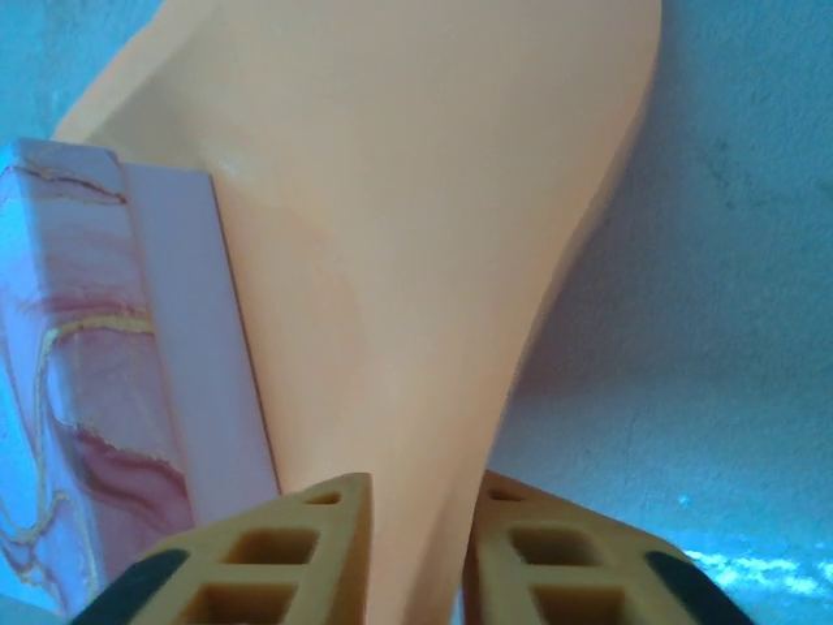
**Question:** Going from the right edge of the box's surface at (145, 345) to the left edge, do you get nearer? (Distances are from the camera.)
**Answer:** yes

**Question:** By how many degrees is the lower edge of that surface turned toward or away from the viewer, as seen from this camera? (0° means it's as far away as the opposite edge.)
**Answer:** 11 deg toward

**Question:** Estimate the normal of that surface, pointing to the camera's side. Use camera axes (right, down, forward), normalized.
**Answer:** x=0.82, y=-0.21, z=-0.53

